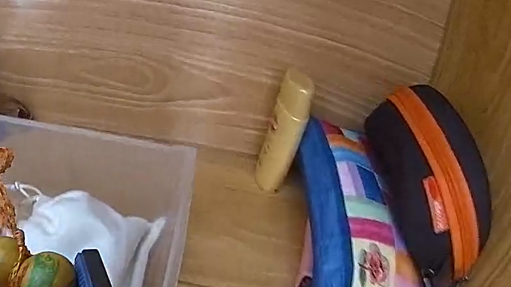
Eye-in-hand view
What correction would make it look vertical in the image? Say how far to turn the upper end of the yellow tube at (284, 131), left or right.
Turn it left by 18 degrees

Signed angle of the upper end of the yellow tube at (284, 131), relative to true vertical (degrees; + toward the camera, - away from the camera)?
1

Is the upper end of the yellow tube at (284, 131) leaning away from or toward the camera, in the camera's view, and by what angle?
Toward the camera by 29 degrees

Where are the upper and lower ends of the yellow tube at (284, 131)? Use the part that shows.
(302, 71) and (263, 190)

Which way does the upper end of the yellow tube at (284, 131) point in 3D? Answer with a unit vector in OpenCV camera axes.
x=0.27, y=-0.81, z=-0.52

